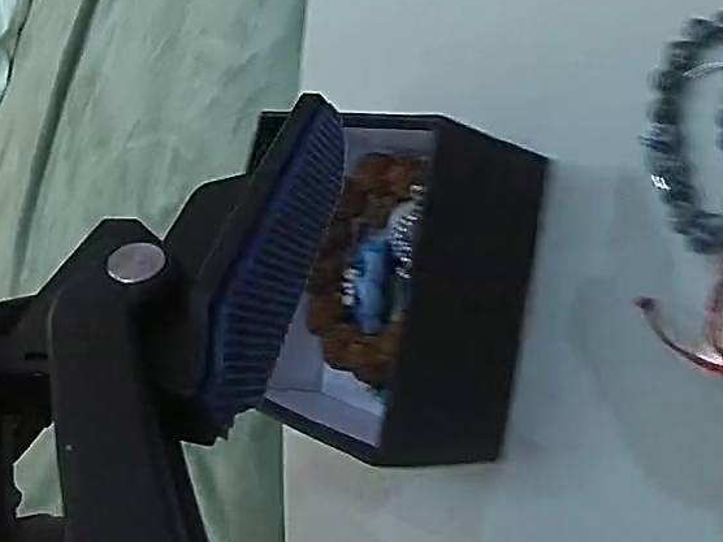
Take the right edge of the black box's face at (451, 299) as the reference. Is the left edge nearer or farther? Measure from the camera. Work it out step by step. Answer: Normal (right, down, forward): [0.64, 0.14, -0.76]
Result: nearer
